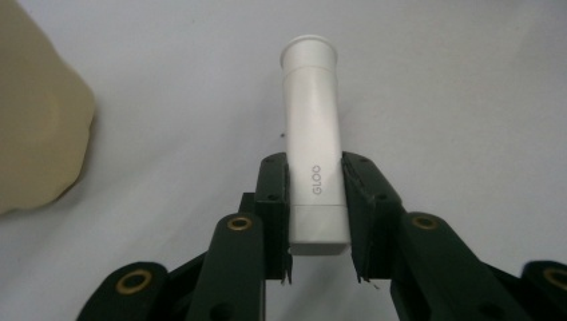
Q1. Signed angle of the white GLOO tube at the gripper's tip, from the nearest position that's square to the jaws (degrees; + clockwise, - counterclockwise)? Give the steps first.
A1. Ends: upper x=305, y=36; lower x=320, y=255
Axis, lower to upper (right, down, forward): [-0.03, -0.94, 0.35]
Fingers: [0.00, -0.30, 0.95]
Result: -2

